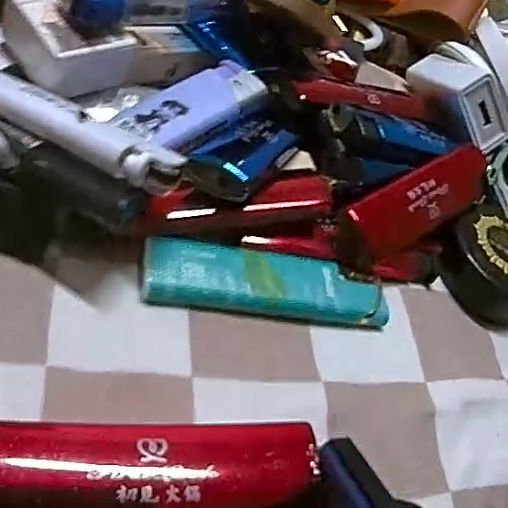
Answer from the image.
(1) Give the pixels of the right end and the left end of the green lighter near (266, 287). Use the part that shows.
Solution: (390, 311) and (141, 264)
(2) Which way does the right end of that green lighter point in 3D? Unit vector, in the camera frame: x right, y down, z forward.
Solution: x=0.94, y=0.18, z=0.27
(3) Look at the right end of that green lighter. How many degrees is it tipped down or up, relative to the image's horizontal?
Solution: 11° down
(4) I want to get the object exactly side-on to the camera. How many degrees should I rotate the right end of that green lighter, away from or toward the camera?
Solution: turn it 19° toward the camera
